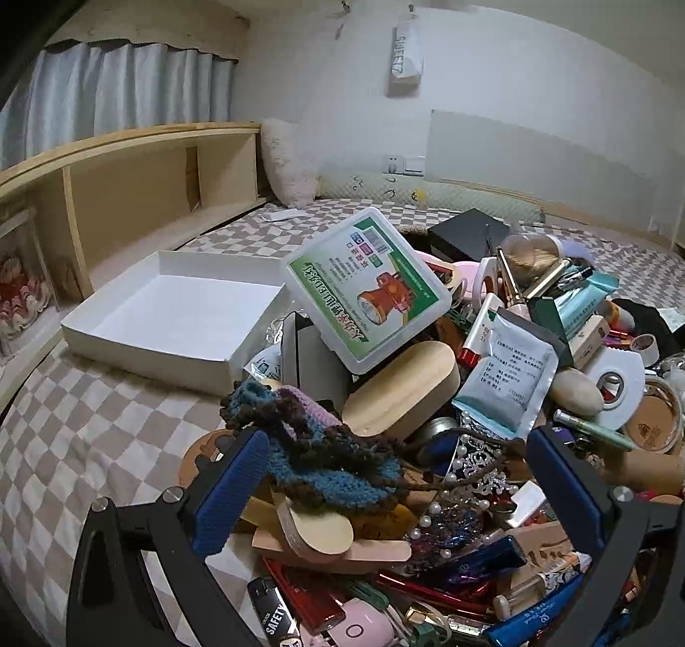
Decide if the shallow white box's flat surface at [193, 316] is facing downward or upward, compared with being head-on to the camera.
Up.
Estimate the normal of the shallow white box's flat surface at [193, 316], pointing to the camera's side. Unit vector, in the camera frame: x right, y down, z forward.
[0.07, -0.84, -0.54]
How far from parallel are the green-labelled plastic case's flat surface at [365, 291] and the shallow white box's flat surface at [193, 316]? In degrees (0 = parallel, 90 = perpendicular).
43 degrees.
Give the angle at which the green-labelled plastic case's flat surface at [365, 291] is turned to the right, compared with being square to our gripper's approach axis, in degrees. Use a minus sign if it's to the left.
10
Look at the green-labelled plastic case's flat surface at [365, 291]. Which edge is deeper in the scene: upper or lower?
Upper.
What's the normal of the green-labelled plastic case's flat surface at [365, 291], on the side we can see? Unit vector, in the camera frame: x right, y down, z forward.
[0.00, -0.26, -0.97]
